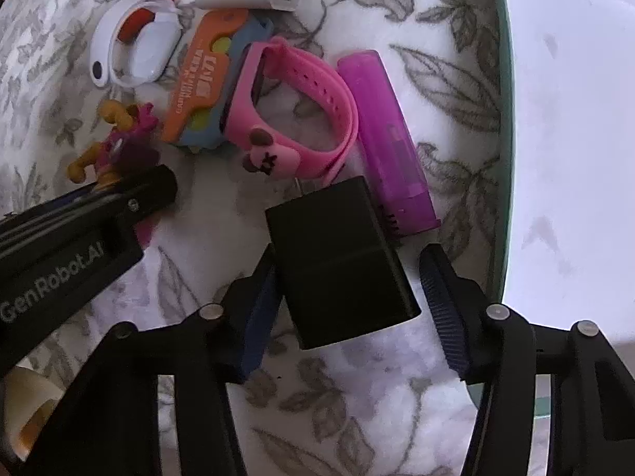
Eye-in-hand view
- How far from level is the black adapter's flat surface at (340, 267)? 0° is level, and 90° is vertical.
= 10°
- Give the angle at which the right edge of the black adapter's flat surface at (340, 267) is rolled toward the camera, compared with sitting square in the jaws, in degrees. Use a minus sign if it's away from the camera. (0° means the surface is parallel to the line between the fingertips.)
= 9
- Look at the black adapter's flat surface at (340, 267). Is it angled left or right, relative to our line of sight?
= Left
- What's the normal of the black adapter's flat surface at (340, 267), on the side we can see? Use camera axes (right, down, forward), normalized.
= [-0.25, -0.16, -0.96]
